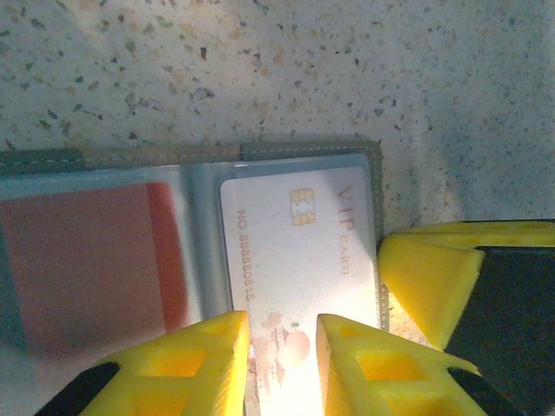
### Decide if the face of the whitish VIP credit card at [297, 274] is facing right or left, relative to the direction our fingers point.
Right

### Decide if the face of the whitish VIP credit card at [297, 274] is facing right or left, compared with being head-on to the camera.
Right

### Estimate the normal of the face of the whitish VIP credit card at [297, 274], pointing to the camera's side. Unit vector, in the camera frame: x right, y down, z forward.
(0.48, 0.04, -0.88)

